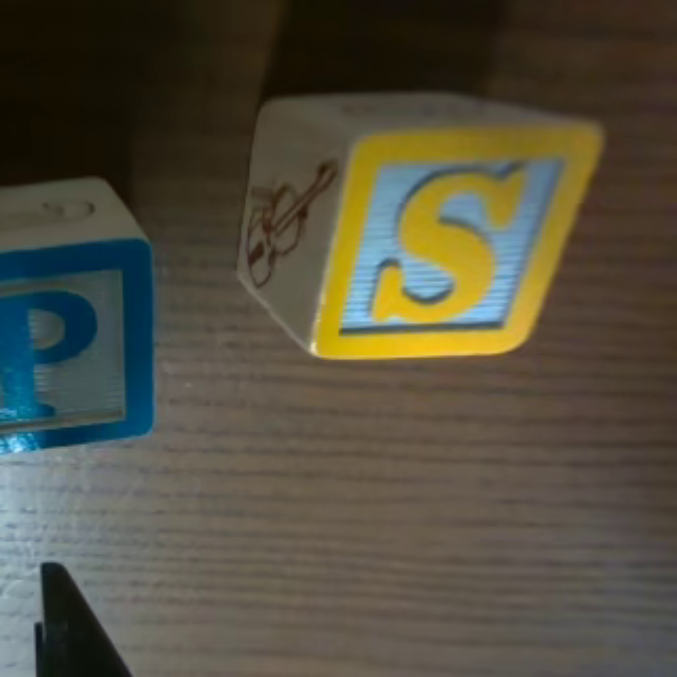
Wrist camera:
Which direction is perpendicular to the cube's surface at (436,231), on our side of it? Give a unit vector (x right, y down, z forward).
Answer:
x=0.42, y=0.42, z=-0.80
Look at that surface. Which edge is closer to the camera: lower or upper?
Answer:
Upper.
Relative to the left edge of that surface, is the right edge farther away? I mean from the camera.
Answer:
Yes.
